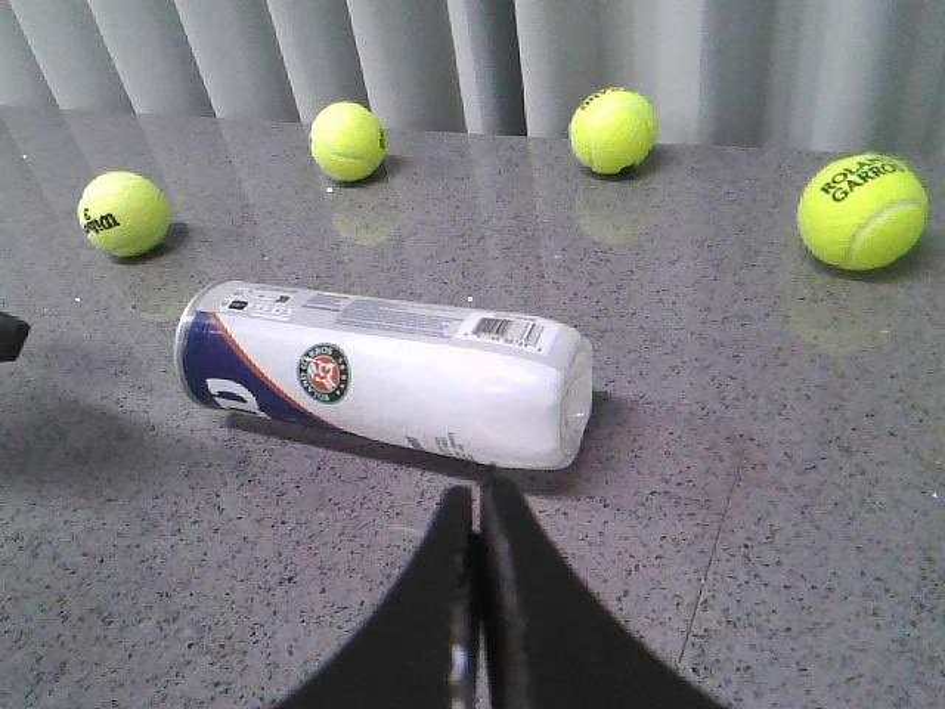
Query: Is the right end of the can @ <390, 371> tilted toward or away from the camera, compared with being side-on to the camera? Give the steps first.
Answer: Ends: right <591, 406>; left <176, 334>
Axis, left to right (right, down, forward): [0.93, 0.14, -0.35]
Result: Toward
